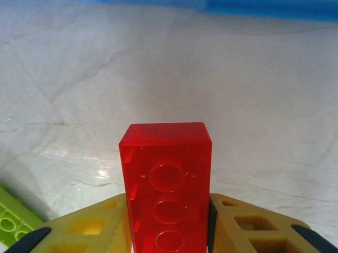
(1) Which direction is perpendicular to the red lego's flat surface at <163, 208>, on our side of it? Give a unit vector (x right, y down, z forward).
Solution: (0.03, 0.31, -0.95)
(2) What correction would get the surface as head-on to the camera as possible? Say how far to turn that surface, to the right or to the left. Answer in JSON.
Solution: {"turn": "none", "degrees": 0}
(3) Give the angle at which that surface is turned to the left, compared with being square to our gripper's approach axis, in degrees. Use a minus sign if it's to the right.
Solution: -2
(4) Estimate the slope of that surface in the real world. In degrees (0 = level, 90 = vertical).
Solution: 3°
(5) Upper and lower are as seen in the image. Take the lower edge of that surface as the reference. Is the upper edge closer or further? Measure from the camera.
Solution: closer
